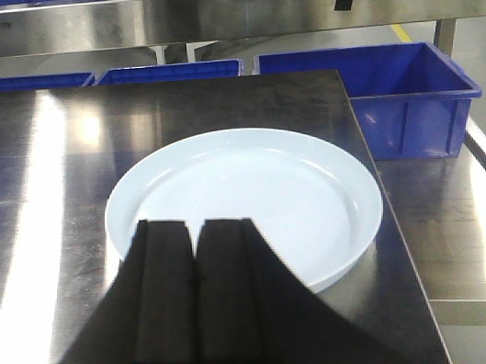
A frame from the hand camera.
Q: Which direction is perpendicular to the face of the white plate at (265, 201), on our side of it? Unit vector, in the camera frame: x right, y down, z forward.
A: x=-0.05, y=-0.81, z=-0.59
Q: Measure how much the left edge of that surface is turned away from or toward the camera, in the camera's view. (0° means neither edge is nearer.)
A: 2 degrees away from the camera
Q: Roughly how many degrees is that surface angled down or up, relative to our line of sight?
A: 51 degrees up
